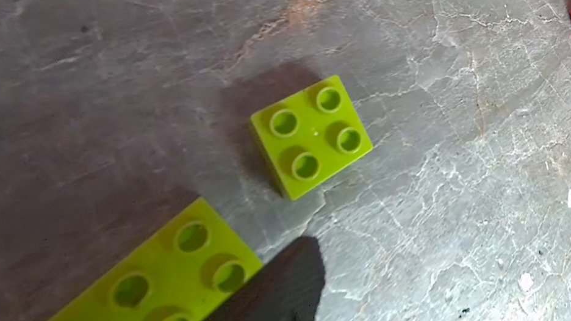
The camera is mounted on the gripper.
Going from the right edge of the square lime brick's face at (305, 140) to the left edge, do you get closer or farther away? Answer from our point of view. Closer
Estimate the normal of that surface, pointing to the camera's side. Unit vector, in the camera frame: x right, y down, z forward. [0.13, -0.03, -0.99]
